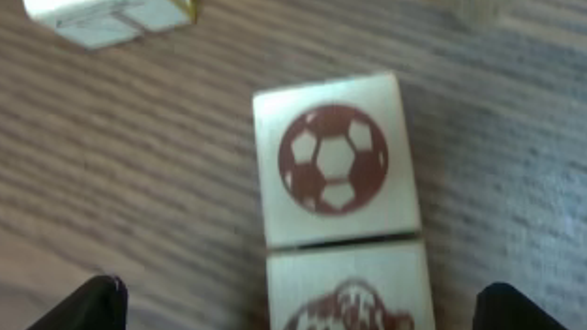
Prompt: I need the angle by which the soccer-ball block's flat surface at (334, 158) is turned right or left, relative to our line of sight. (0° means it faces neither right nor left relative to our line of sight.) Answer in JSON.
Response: {"direction": "left", "degrees": 9}

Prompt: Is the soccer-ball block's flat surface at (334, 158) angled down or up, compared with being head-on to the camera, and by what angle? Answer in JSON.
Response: {"direction": "up", "degrees": 7}

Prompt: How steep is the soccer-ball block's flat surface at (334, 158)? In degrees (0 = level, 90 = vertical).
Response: 1°

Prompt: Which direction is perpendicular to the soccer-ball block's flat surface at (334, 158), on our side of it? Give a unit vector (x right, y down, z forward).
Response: (-0.23, -0.10, -0.97)

